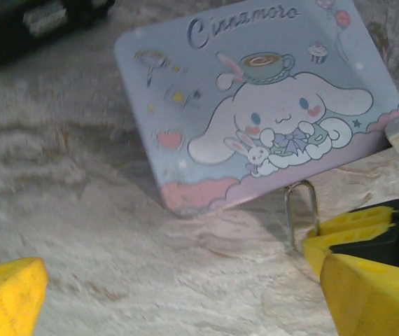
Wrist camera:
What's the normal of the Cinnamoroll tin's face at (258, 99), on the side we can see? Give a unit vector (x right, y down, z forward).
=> x=0.12, y=-0.19, z=-0.97
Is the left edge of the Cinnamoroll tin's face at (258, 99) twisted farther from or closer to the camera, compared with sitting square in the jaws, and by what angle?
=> 4° closer.
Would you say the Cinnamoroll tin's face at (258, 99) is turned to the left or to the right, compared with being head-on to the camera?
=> Right.
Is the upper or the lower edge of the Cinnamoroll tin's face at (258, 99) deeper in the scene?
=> Upper.
